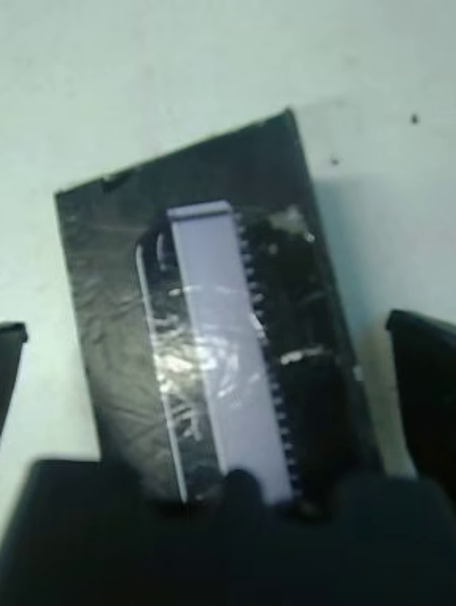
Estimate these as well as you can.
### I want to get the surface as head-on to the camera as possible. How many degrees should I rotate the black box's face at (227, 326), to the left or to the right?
Turn it 6° right

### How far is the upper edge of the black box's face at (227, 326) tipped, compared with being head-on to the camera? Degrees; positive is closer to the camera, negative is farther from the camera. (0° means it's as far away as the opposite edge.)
-8

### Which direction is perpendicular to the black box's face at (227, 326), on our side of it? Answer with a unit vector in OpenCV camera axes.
[-0.11, -0.19, -0.98]

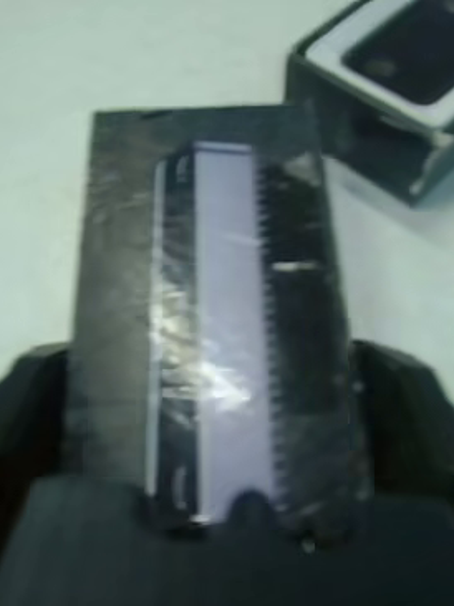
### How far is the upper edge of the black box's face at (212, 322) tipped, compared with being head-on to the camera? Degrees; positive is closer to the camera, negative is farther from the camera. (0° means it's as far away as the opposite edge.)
-29

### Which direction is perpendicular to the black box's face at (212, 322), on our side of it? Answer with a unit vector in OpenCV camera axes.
[0.00, -0.52, -0.86]

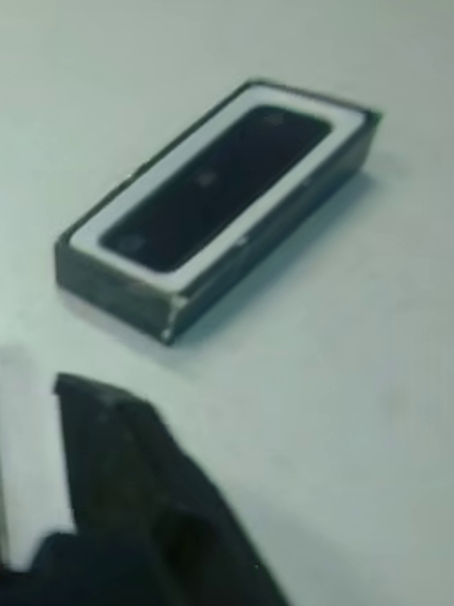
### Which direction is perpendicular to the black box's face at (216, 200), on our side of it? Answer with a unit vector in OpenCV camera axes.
[0.19, -0.64, -0.74]

